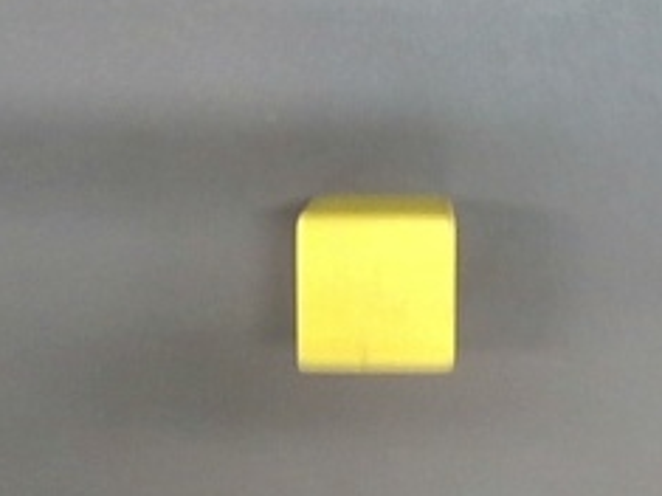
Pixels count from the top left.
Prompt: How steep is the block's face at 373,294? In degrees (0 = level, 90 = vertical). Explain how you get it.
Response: Normal (right, down, forward): x=-0.09, y=0.20, z=-0.98
Up: x=-0.09, y=0.16, z=-0.98
Result: 2°

